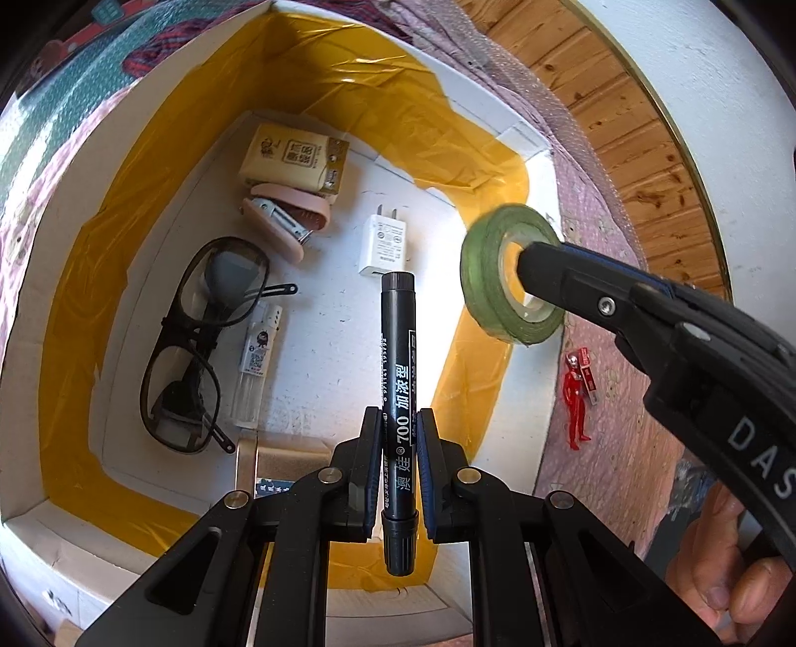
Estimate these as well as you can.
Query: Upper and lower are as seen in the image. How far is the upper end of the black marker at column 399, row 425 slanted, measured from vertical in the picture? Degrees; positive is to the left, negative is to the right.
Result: 1
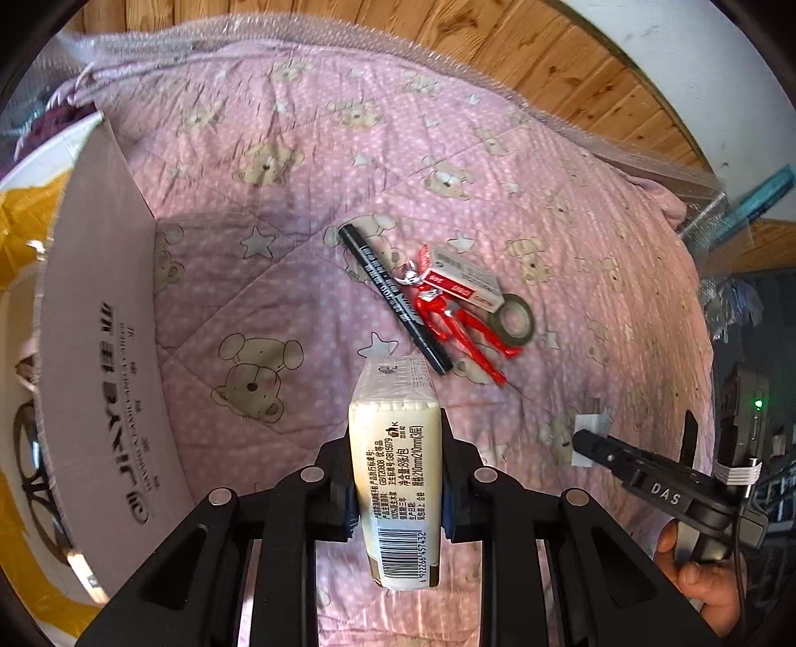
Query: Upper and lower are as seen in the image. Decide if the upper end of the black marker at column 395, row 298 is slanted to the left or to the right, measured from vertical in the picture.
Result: left
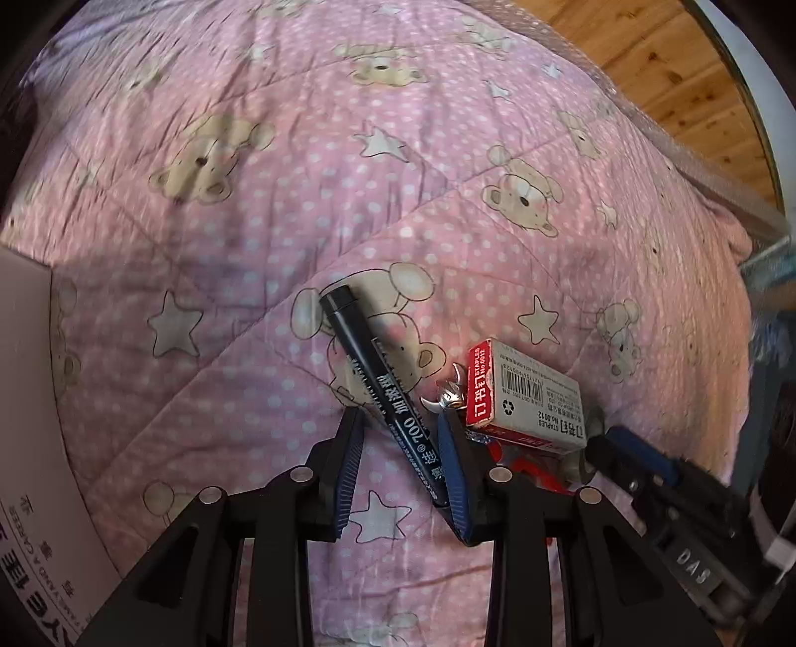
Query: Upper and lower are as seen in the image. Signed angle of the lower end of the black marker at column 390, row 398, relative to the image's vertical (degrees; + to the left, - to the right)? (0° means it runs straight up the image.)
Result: -30
